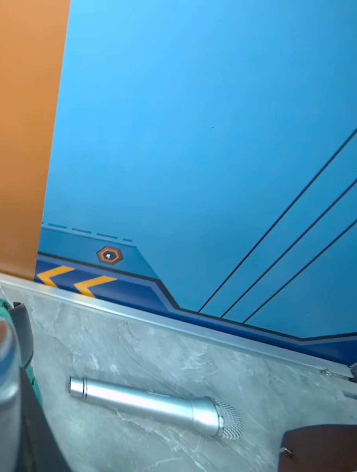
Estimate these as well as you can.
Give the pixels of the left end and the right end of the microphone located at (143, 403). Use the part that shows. (68, 384) and (242, 427)
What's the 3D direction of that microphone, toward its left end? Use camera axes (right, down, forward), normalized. (-0.93, -0.10, -0.36)
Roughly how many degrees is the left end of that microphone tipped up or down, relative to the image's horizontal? up by 14°
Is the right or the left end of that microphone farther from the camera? right
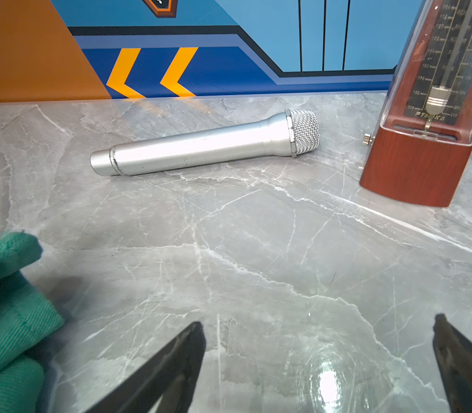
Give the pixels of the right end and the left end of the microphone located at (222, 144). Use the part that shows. (318, 128) and (91, 166)
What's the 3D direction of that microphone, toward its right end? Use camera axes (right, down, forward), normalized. (0.95, -0.18, -0.26)
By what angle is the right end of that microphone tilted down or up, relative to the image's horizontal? up by 10°
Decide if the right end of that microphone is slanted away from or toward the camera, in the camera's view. toward
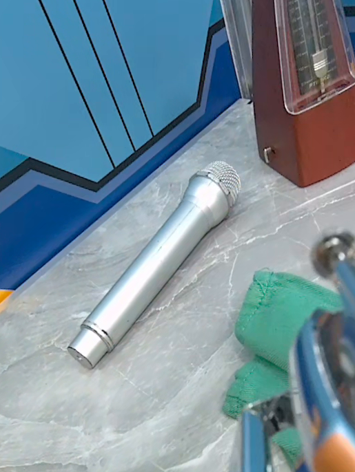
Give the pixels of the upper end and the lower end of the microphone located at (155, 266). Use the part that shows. (233, 169) and (78, 361)
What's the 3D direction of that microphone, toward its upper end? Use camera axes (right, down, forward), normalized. (0.57, -0.64, 0.52)
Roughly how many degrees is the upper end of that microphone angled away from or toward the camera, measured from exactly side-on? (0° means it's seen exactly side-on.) away by 29°
